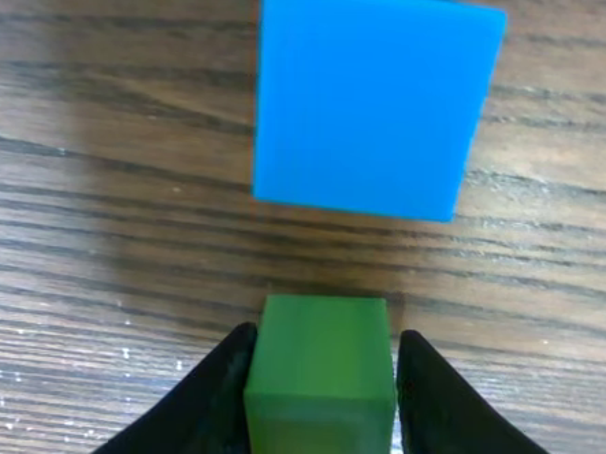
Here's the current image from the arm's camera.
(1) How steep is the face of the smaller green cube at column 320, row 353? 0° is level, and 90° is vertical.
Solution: 85°
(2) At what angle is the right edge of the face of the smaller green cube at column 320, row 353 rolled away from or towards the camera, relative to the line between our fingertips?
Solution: 0°
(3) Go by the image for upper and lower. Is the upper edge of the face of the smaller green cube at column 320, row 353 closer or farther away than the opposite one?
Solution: farther away
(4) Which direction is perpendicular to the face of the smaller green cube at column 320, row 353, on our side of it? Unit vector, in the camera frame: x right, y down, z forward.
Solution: [0.00, -0.83, -0.56]
